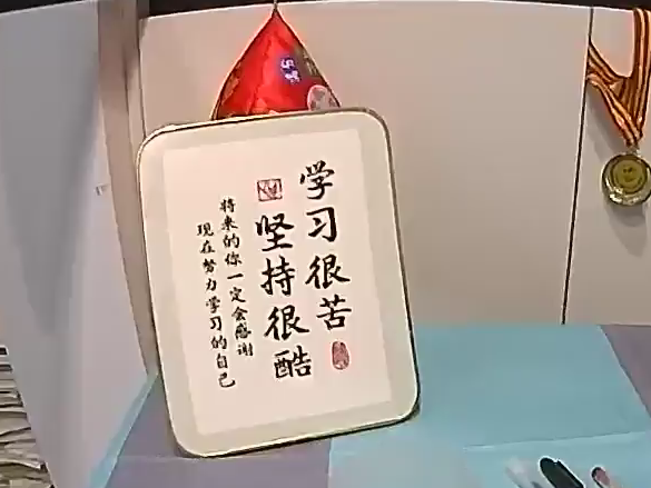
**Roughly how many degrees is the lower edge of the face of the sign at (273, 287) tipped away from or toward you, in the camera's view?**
Toward by 2°

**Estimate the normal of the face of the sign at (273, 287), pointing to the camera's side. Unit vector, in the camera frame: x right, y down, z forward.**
[0.12, -0.10, -0.99]

